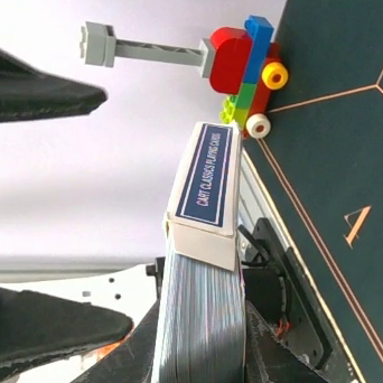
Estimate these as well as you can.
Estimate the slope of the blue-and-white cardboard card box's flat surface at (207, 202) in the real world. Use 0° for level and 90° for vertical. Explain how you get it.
Normal (right, down, forward): [0.03, -0.90, -0.44]
Up: [-0.96, -0.03, -0.29]
Result: 83°
